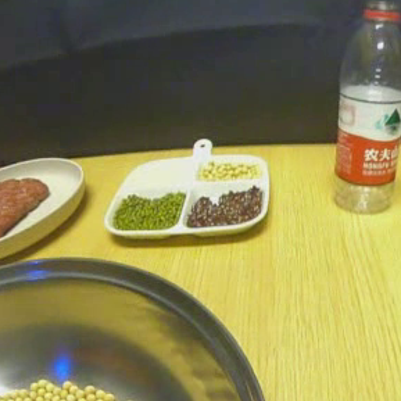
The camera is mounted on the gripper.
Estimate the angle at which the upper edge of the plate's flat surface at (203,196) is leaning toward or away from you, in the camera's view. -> Away from me by 59 degrees.
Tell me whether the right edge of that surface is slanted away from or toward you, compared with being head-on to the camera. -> Toward me.
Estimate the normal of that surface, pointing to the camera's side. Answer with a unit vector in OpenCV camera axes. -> x=-0.16, y=-0.84, z=-0.51
